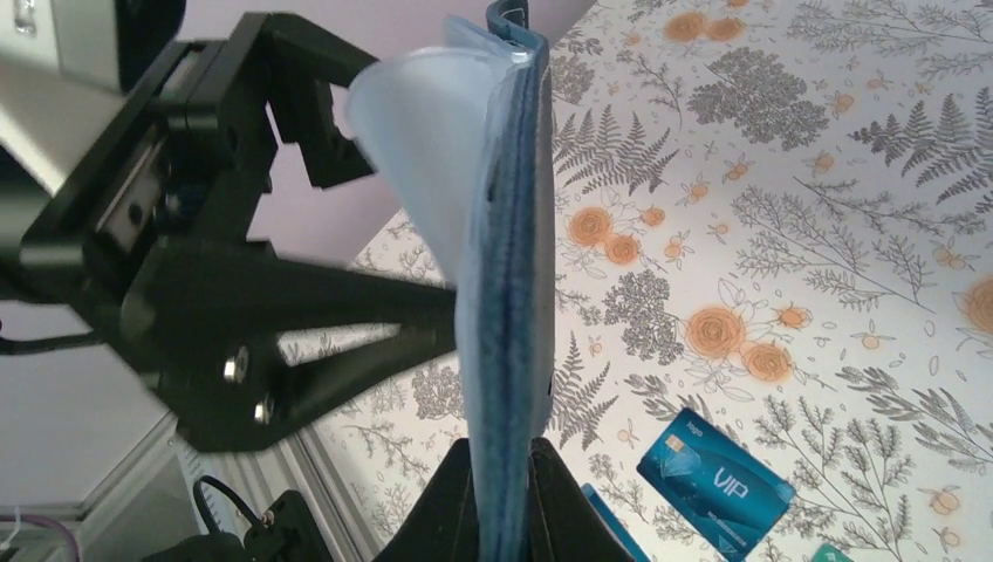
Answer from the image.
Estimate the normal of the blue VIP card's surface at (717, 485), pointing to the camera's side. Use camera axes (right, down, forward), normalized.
x=-0.42, y=-0.39, z=-0.82

